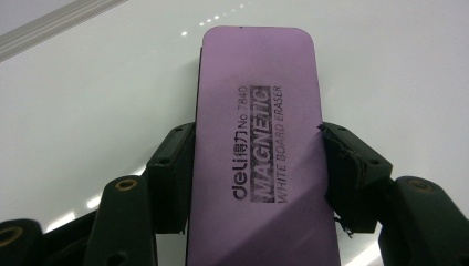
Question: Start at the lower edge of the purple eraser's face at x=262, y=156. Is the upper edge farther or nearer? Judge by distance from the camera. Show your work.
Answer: Normal (right, down, forward): (0.03, -0.33, -0.94)
Result: Farther

